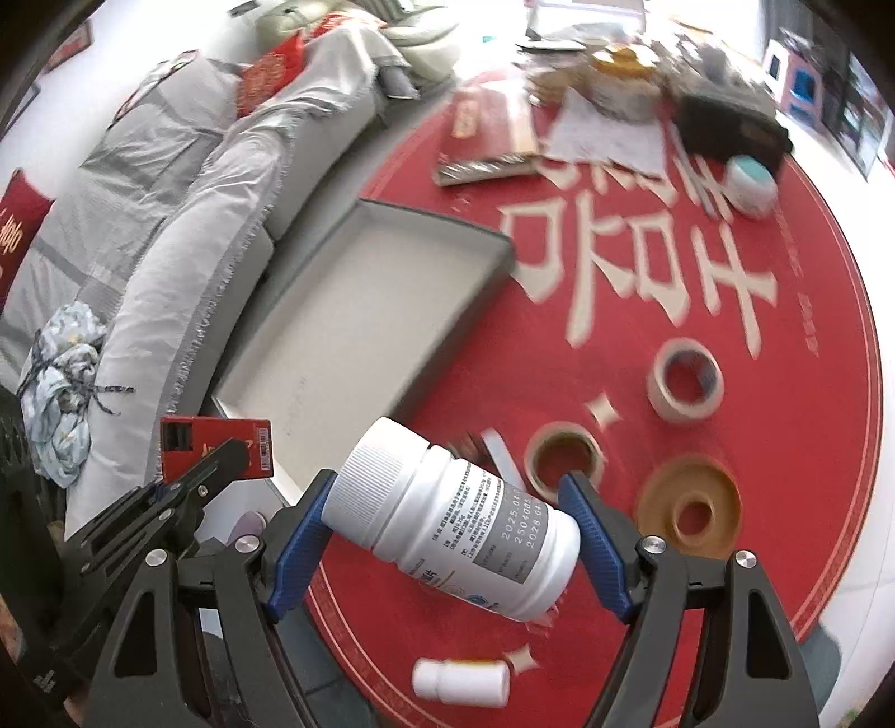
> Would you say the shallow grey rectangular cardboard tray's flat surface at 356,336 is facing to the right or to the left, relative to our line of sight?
left
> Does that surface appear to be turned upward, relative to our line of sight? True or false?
true
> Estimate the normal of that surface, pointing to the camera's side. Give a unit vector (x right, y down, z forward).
[-0.30, -0.39, -0.87]
